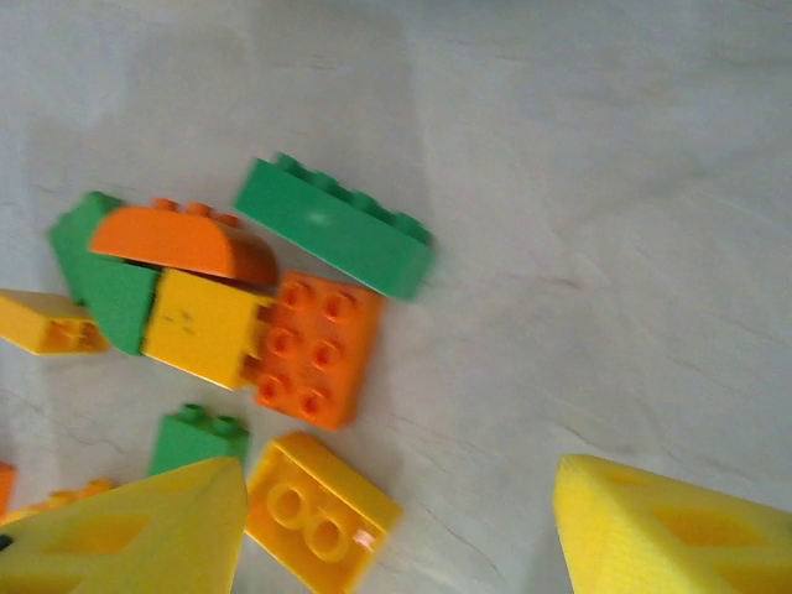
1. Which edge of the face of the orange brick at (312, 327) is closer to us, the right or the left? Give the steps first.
Normal (right, down, forward): (-0.27, -0.09, -0.96)
Result: Right
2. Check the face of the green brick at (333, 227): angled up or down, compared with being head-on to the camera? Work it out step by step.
Normal (right, down, forward): (-0.30, -0.08, -0.95)
Result: Up
